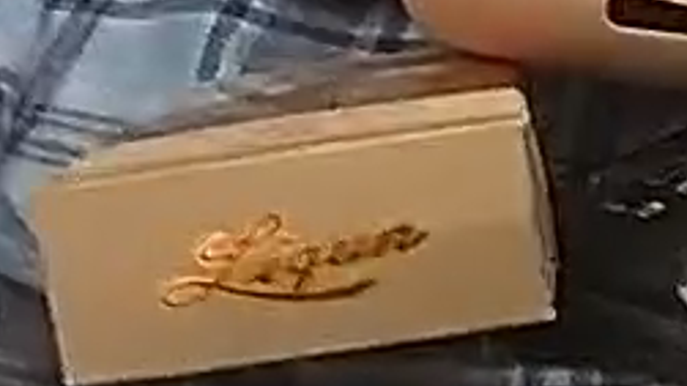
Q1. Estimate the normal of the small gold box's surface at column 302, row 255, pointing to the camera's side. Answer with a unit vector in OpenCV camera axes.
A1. (-0.13, 0.04, -0.99)

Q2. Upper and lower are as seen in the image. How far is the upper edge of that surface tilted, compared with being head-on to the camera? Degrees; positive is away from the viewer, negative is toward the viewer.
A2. -4

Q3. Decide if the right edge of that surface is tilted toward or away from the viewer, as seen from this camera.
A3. Toward the viewer

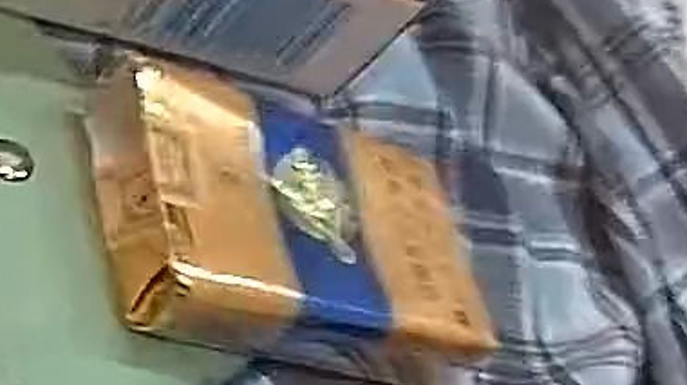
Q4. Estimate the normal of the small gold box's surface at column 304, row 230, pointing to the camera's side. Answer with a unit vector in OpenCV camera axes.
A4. (0.64, -0.54, -0.55)

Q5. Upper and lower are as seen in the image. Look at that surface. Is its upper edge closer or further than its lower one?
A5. Further

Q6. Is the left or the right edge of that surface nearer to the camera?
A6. The left edge

